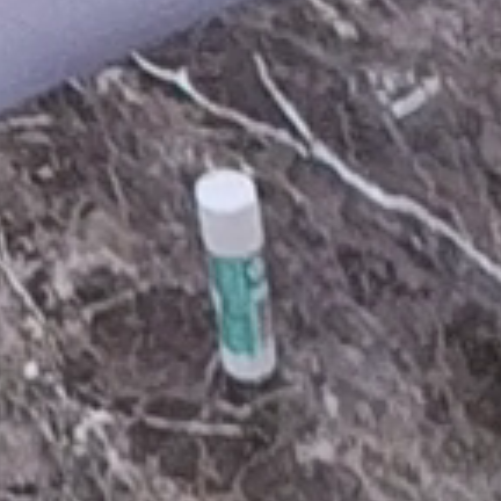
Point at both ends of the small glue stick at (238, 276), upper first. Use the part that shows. (223, 170) and (249, 381)
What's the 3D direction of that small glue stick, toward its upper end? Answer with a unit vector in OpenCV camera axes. (-0.07, -0.76, -0.64)
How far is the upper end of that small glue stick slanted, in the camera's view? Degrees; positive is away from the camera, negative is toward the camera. -42
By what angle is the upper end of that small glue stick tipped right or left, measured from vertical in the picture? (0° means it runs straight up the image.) 7° left
